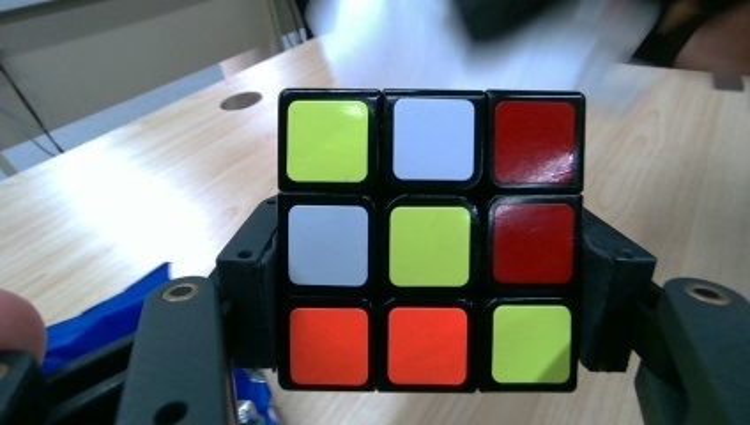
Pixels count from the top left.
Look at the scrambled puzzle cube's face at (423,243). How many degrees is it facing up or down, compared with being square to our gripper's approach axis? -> up by 16°
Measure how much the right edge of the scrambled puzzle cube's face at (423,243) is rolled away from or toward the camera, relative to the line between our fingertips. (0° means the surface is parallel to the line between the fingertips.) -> toward the camera by 2°
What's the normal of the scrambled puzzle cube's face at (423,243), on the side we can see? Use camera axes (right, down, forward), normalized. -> [-0.03, 0.05, -1.00]
